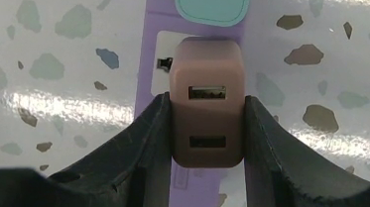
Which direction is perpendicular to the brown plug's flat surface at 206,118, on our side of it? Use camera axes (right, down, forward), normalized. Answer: x=-0.10, y=0.34, z=-0.93
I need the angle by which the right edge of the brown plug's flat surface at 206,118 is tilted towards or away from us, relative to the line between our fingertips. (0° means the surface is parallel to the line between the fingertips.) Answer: 2 degrees towards us
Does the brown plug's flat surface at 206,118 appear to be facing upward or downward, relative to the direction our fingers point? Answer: upward
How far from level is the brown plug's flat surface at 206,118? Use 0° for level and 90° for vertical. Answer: 5 degrees
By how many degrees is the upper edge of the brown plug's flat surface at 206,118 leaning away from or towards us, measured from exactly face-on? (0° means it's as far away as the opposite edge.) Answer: 22 degrees towards us
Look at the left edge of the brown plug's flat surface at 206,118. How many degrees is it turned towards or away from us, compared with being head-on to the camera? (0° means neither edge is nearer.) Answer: 3 degrees away from us
